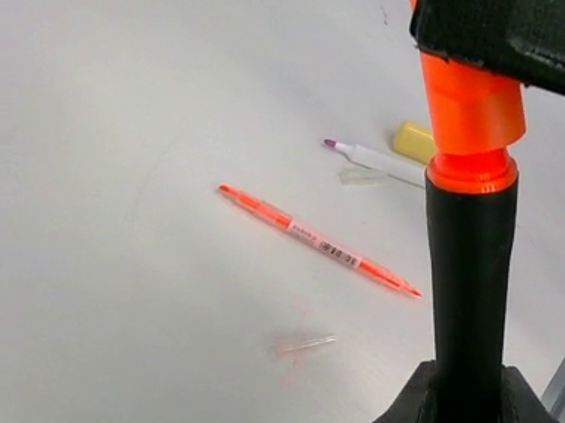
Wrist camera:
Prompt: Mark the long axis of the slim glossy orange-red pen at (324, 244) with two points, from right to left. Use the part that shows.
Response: (419, 297) and (219, 186)

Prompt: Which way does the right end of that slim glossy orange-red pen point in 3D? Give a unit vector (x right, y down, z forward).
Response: x=0.87, y=0.49, z=-0.05

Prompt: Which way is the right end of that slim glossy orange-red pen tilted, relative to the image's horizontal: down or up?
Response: down

